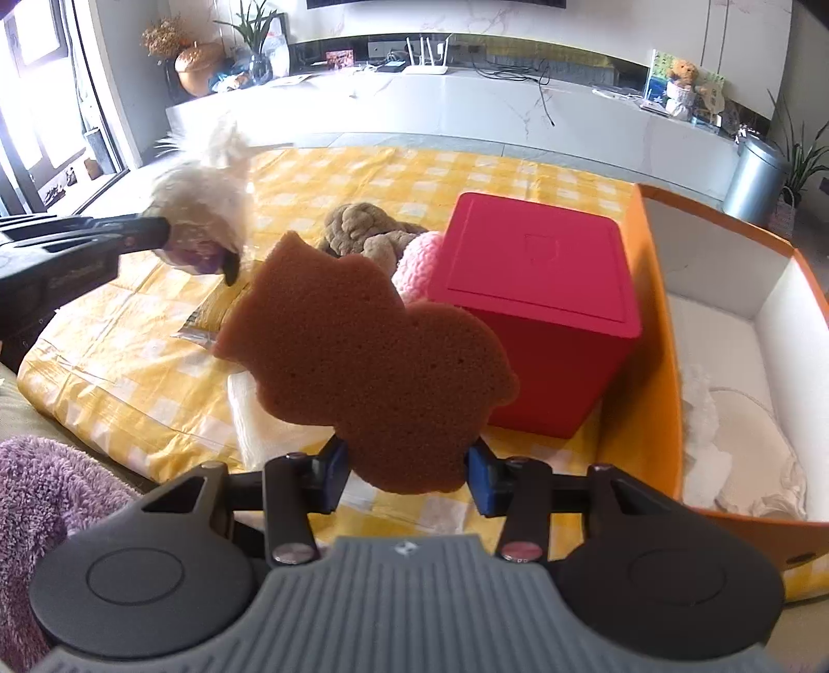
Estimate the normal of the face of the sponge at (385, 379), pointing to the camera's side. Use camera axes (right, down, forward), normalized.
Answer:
x=-0.03, y=-0.04, z=-1.00
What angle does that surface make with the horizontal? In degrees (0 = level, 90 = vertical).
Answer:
38 deg
